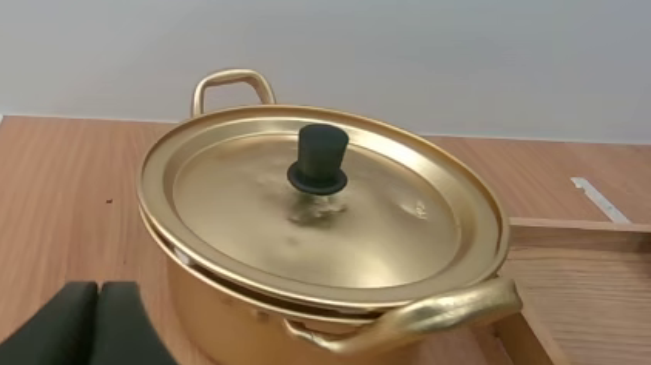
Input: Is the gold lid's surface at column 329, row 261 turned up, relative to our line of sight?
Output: yes
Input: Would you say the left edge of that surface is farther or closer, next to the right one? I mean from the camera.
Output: closer
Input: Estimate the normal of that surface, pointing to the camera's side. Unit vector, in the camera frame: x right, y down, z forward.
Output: (0.16, -0.84, -0.52)
